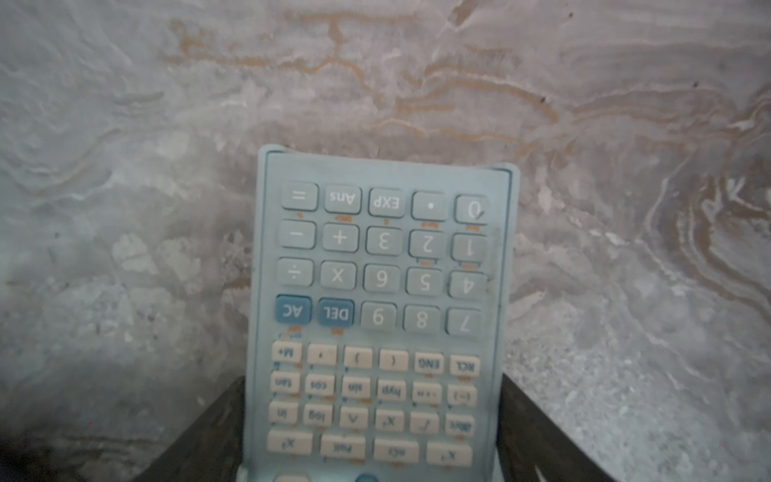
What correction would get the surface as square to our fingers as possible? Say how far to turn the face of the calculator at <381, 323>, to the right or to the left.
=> 0 degrees.
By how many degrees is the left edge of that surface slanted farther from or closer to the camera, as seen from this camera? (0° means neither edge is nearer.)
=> Closer to the camera by 4 degrees.
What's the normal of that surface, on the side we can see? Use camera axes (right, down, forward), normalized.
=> x=0.08, y=0.03, z=-1.00
